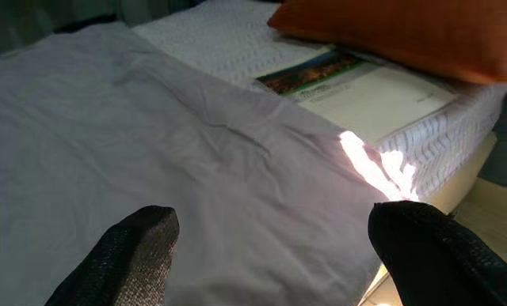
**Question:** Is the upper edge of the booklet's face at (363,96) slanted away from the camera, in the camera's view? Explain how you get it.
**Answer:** Normal (right, down, forward): [-0.13, -0.79, -0.60]
Result: Yes.

